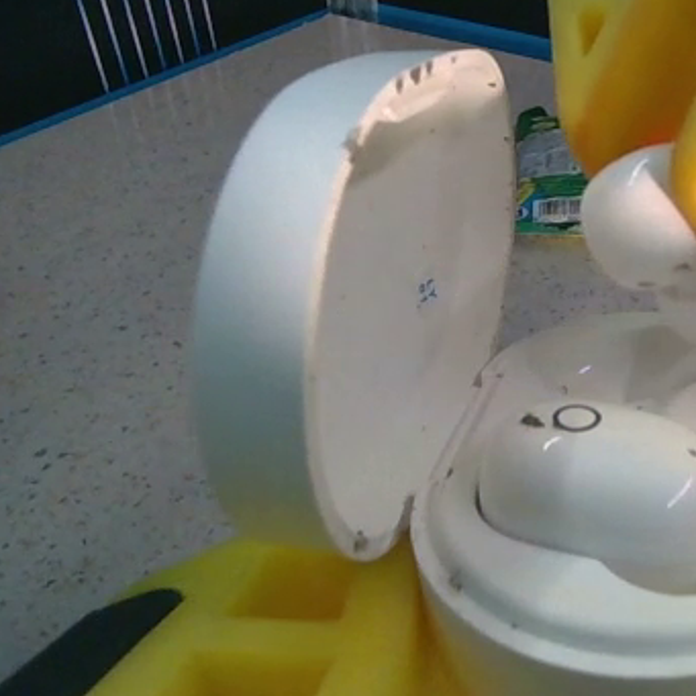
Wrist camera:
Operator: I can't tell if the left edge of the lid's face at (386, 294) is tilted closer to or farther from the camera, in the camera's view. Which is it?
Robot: Closer.
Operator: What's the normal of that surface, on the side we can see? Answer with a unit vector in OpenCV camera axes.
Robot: x=0.91, y=0.08, z=-0.40
